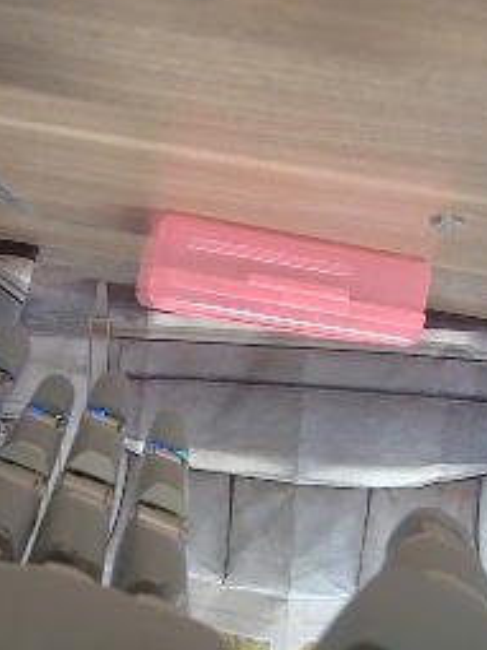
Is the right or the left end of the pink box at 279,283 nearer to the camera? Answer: The left end.
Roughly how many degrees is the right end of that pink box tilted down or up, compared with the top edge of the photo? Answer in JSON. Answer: {"direction": "down", "degrees": 10}
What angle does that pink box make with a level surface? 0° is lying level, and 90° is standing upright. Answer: 0°.
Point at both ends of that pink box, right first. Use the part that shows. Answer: 427,311 and 141,258
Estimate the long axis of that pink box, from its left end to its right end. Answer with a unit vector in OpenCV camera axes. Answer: [0.95, 0.16, 0.26]
